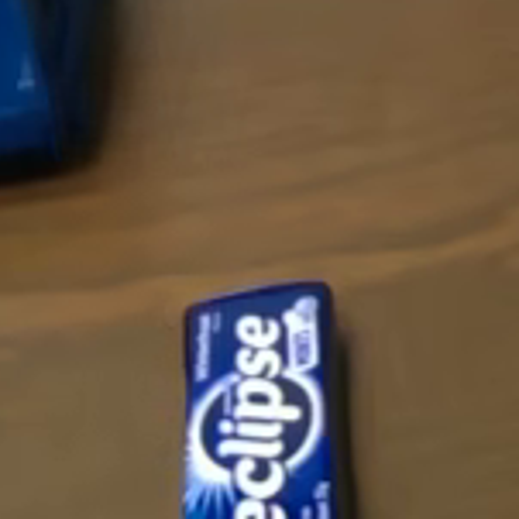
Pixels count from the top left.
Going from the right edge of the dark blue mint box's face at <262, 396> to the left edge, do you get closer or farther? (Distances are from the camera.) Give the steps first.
Normal (right, down, forward): (-0.15, -0.67, -0.73)
Result: farther

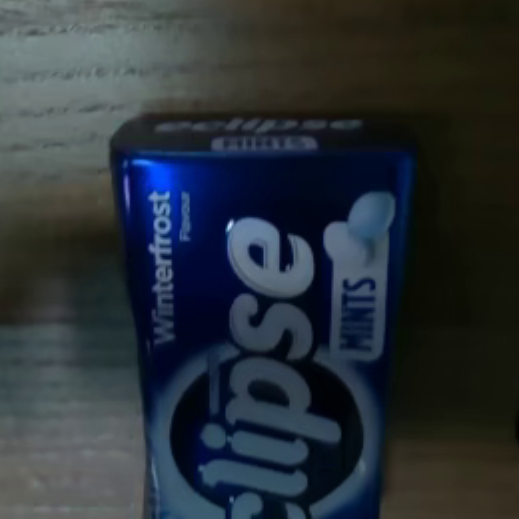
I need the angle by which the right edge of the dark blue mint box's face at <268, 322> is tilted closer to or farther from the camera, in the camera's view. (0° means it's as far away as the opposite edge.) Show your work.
Normal (right, down, forward): (0.05, 0.39, -0.92)
Result: 4° farther from the camera

